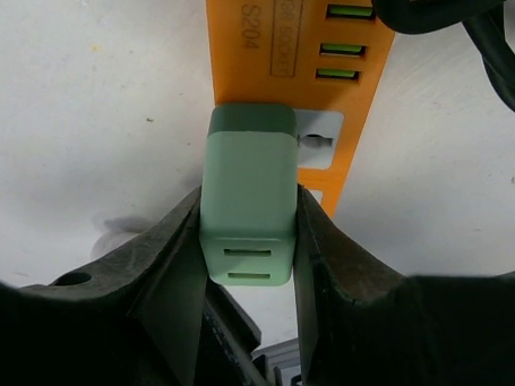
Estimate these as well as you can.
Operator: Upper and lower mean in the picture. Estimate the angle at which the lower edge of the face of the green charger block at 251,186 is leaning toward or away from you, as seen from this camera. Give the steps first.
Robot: Normal (right, down, forward): [-0.04, -0.21, -0.98]
Result: 13° toward
